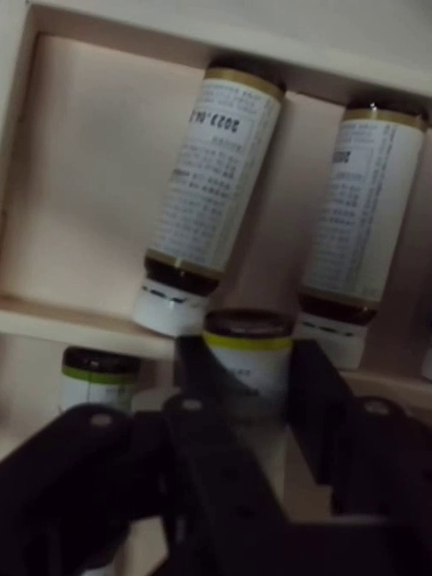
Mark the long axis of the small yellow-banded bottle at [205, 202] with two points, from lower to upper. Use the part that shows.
[161, 332] and [253, 61]
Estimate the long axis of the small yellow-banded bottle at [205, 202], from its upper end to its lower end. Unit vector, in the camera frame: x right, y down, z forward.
(-0.32, 0.94, 0.08)
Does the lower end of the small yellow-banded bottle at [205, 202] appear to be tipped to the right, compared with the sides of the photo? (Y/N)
N
